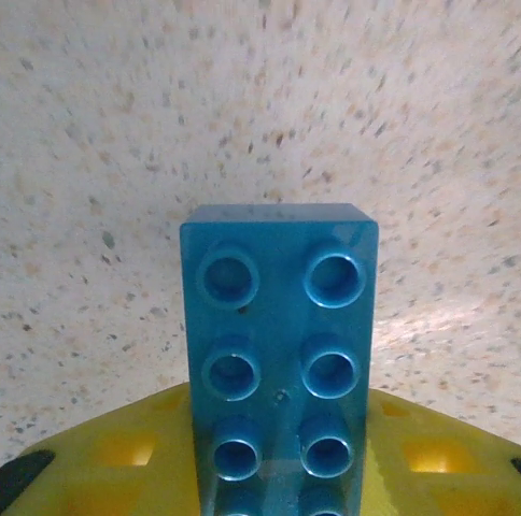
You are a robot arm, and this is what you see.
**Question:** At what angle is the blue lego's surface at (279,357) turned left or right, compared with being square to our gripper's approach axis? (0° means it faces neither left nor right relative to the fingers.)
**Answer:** 2° right

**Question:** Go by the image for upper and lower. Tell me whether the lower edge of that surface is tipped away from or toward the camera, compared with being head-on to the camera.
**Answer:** Away

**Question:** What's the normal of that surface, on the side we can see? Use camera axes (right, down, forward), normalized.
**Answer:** (-0.01, 0.28, -0.96)

